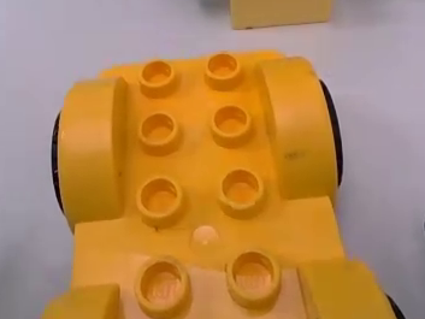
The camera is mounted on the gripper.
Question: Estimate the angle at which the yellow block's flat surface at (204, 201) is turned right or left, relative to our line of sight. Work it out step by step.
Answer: Normal (right, down, forward): x=-0.05, y=-0.50, z=-0.86
Result: 4 deg left

